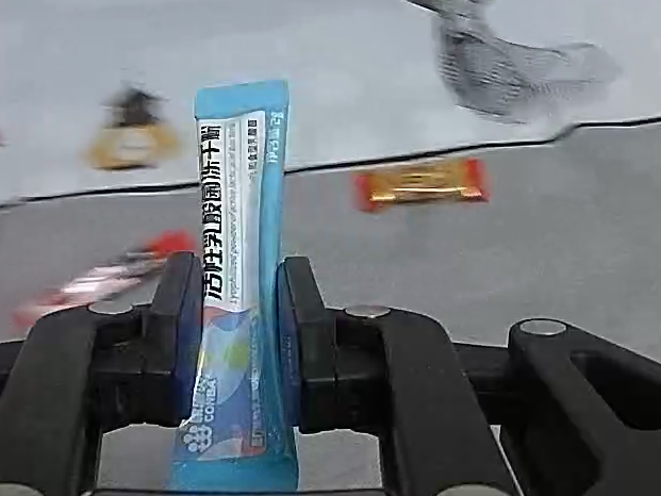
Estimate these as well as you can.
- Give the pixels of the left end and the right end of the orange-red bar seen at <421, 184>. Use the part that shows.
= <353, 191> and <488, 177>
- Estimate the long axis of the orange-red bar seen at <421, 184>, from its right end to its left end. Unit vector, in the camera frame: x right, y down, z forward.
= [-1.00, 0.08, 0.01]
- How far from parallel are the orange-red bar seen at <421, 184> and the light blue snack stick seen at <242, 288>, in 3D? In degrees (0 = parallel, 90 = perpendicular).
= 89°
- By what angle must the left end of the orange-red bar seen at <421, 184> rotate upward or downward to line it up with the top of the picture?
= turn it 6° upward
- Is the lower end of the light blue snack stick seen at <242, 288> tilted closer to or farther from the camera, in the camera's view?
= closer to the camera
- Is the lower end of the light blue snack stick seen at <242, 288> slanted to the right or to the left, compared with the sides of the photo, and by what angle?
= 1° to the left
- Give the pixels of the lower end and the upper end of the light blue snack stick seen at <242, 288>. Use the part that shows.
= <239, 494> and <245, 80>
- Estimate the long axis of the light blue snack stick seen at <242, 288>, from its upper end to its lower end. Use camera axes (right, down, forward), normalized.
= [0.07, 0.73, -0.68]
